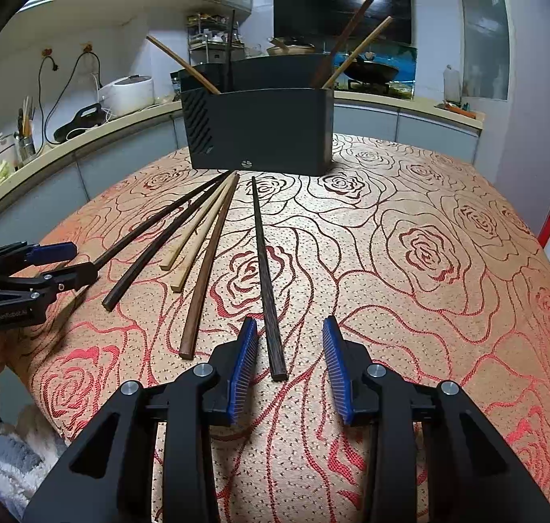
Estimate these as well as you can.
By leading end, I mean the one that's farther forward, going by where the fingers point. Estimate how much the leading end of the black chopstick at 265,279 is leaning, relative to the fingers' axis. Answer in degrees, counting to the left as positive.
10
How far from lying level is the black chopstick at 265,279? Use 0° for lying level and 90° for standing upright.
2°
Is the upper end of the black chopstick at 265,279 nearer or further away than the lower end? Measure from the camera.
further away
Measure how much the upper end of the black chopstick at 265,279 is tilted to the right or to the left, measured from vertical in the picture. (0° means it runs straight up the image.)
7° to the left
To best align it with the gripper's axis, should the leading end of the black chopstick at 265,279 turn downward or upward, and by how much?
turn it 24° downward
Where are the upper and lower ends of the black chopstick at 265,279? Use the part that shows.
253,177 and 280,382
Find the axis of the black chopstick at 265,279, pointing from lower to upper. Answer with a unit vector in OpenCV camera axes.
(-0.11, -0.62, 0.78)
